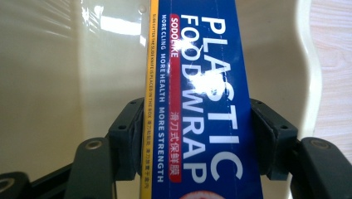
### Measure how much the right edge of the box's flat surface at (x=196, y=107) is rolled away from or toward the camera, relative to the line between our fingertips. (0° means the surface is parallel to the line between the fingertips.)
6° away from the camera.

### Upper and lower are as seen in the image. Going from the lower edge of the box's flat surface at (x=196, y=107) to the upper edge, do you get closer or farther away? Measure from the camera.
Farther away.

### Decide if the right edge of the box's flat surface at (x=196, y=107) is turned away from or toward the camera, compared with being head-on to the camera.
Away from the camera.

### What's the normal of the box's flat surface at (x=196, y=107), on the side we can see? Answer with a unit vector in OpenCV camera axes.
(0.10, -0.30, -0.95)

